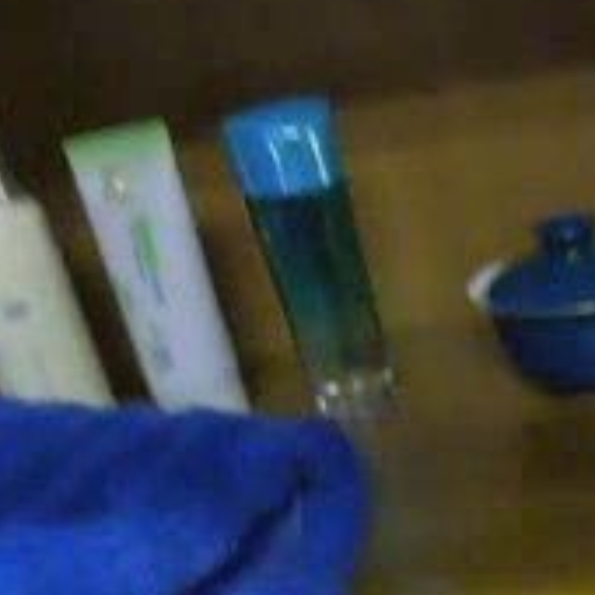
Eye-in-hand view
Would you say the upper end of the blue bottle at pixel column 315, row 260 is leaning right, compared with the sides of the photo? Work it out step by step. Ends: upper column 271, row 103; lower column 361, row 418
Result: no
